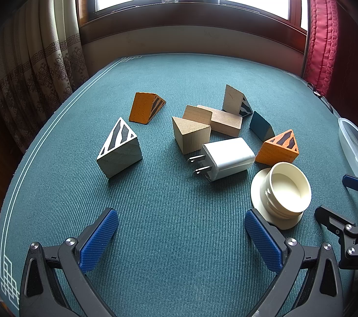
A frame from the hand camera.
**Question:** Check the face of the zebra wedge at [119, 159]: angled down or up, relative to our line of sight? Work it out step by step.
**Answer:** Normal (right, down, forward): x=0.61, y=0.58, z=-0.54
Result: Down

